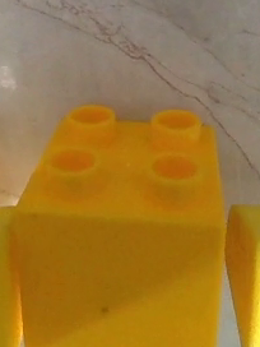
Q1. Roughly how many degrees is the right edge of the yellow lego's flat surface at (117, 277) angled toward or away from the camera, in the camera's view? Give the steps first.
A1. Normal (right, down, forward): x=-0.07, y=0.49, z=-0.87
Result: toward by 7 degrees

